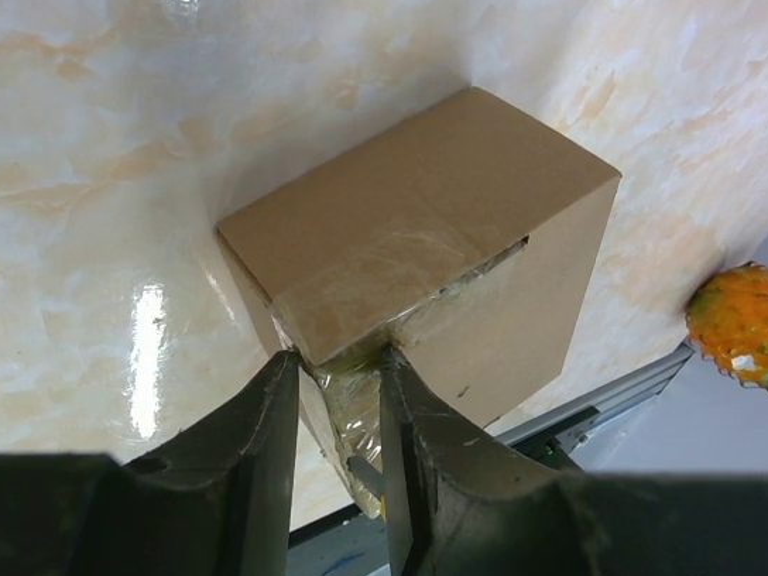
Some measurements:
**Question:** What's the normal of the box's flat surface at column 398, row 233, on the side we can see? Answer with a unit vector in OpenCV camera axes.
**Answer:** [-0.08, -0.57, -0.82]

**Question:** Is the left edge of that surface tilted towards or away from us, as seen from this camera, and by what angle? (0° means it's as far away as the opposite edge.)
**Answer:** Away from us by 5 degrees

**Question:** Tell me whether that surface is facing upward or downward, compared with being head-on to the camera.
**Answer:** Upward

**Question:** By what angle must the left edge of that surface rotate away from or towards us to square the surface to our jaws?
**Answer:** Turn it towards us by 8 degrees

